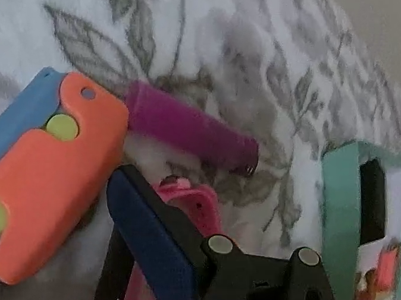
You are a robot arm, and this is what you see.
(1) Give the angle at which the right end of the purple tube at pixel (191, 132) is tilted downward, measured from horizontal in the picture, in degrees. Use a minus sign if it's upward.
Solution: 26
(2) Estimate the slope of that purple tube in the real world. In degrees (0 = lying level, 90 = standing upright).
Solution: 1 degree
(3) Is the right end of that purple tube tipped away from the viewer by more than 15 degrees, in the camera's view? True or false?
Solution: True
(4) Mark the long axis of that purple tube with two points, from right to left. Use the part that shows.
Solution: (257, 164) and (122, 100)
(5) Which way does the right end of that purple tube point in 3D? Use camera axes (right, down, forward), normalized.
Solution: (0.71, 0.32, 0.62)
